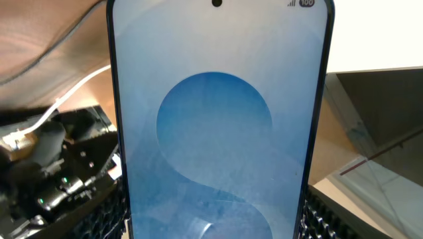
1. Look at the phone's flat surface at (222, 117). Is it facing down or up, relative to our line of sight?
down
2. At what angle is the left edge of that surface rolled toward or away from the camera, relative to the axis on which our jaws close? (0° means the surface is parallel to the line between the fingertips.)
away by 2°
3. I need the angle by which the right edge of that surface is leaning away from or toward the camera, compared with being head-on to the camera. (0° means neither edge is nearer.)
0°
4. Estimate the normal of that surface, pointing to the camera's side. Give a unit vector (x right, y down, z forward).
[-0.05, 0.28, -0.96]
